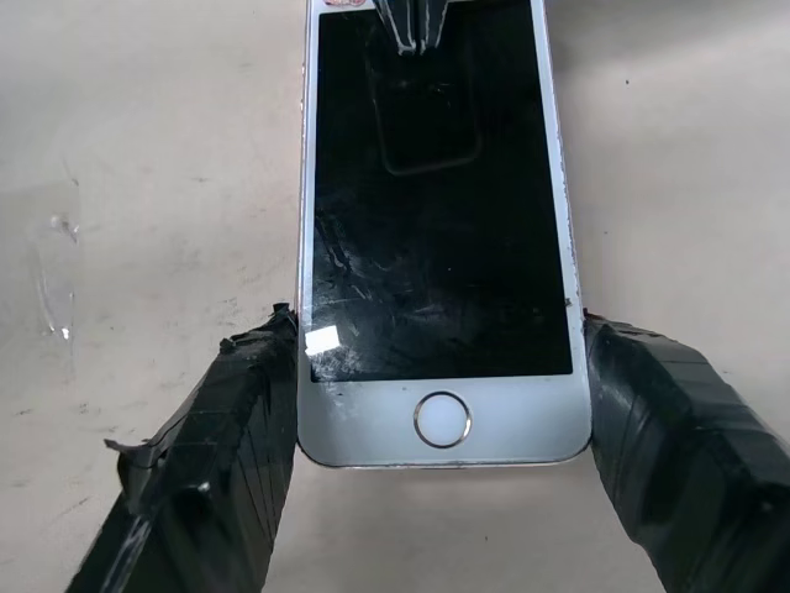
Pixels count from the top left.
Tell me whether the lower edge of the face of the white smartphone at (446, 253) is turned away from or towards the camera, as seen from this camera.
Towards the camera.
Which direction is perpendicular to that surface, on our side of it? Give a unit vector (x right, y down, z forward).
(-0.09, -0.24, -0.97)
